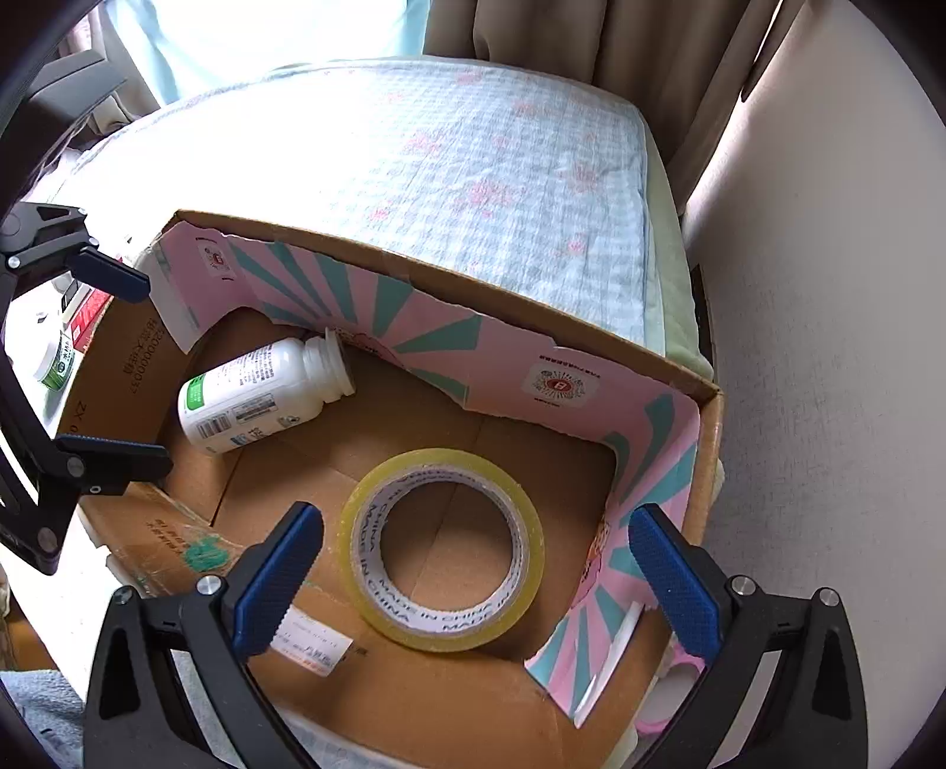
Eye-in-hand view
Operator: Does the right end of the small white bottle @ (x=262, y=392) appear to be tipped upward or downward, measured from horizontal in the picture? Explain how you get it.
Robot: Ends: right (x=344, y=357); left (x=183, y=431)
Result: Upward
